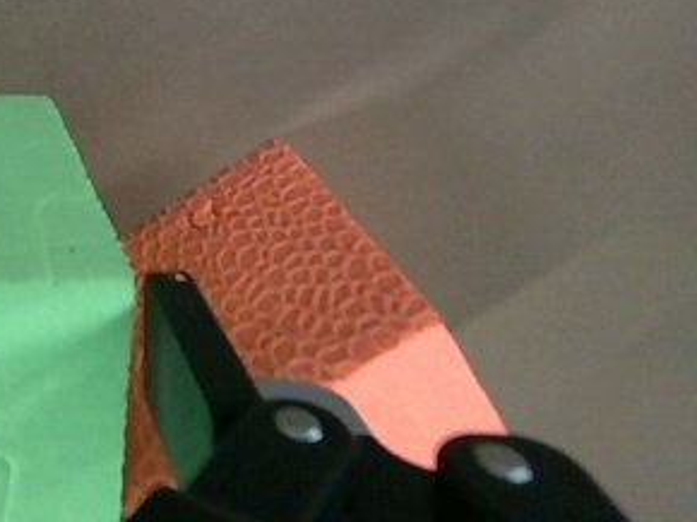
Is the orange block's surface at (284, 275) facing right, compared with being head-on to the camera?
No
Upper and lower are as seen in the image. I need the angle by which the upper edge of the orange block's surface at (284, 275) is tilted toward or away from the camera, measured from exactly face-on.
Away from the camera by 39°
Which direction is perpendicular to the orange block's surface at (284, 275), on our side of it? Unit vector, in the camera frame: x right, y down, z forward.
[-0.33, -0.59, -0.73]
